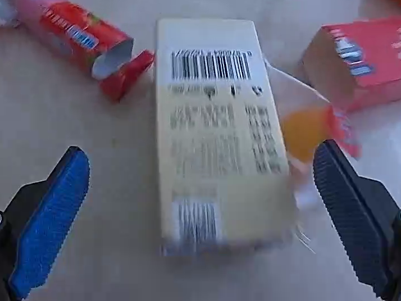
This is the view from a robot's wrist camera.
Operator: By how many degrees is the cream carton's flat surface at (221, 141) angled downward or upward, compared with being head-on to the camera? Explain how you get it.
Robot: Normal (right, down, forward): x=0.16, y=-0.44, z=-0.88
Result: 28° upward
